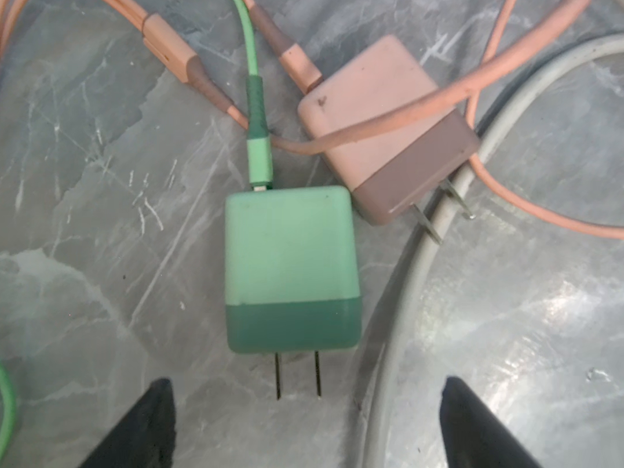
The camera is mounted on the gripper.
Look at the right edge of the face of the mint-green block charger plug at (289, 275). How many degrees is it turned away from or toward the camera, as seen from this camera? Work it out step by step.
Normal (right, down, forward): x=-0.05, y=-0.02, z=-1.00
Result: Toward by 6 degrees

